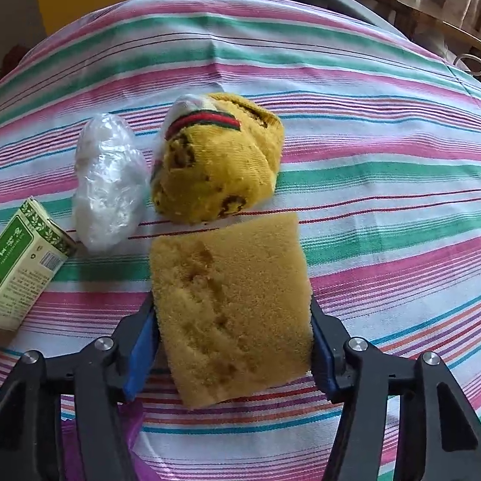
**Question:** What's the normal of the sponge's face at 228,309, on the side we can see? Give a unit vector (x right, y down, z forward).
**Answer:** x=-0.06, y=-0.23, z=-0.97

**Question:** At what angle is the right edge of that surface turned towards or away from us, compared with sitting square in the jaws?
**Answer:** towards by 6 degrees

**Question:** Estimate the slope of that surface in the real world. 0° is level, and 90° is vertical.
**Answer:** 9 degrees

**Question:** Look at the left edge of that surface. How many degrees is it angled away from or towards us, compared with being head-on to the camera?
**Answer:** away by 6 degrees

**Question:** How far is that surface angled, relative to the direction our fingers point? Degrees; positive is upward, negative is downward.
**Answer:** 32

